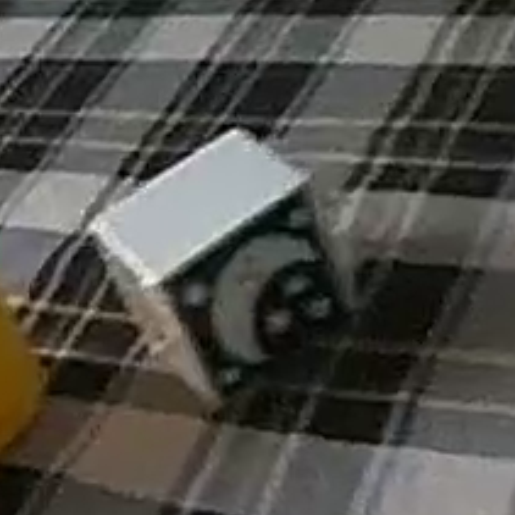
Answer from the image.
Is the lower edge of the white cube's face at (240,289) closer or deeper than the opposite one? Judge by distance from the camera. deeper
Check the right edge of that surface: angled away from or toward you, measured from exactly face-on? away
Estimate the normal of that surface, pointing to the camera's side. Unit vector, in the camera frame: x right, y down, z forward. [0.47, 0.35, -0.81]
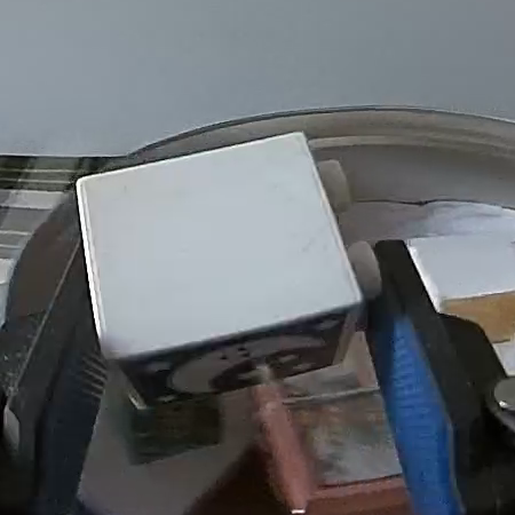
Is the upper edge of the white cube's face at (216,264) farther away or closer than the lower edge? farther away
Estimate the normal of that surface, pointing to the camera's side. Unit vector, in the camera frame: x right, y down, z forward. [-0.01, -0.42, -0.91]
